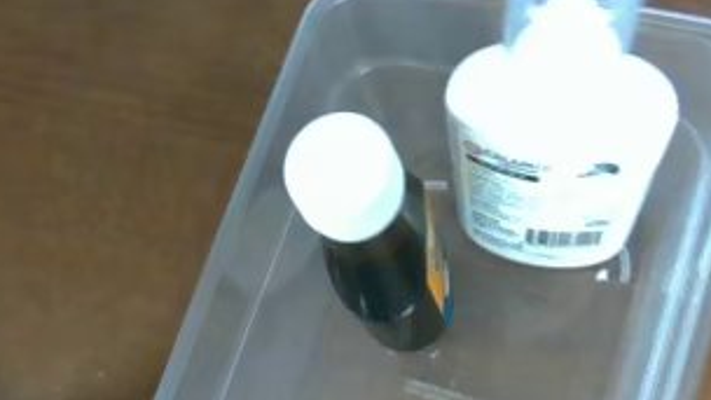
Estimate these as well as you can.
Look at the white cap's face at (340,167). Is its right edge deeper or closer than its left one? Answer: closer
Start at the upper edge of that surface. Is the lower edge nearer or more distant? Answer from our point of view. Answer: nearer
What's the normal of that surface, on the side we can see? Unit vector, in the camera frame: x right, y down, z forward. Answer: [-0.12, -0.35, -0.93]
